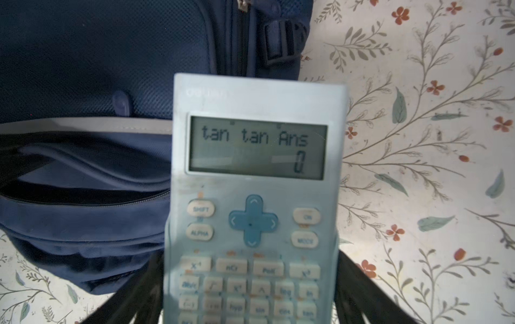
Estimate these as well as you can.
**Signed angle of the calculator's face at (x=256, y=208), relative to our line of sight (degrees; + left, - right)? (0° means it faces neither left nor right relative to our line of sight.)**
-2

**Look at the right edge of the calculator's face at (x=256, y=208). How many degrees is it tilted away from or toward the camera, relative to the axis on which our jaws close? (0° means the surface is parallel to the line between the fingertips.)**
Toward by 1°

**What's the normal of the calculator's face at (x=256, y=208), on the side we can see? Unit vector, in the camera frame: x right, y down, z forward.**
x=0.04, y=0.05, z=-1.00

